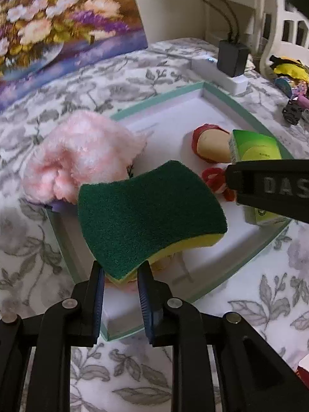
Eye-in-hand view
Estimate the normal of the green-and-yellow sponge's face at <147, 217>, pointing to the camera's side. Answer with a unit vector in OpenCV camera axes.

[0.10, -0.49, -0.86]

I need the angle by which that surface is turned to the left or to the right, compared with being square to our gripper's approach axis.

6° to the left

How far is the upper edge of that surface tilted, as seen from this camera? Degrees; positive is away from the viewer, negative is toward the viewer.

26

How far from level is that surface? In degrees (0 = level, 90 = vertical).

10°

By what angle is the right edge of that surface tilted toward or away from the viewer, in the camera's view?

4° away from the viewer

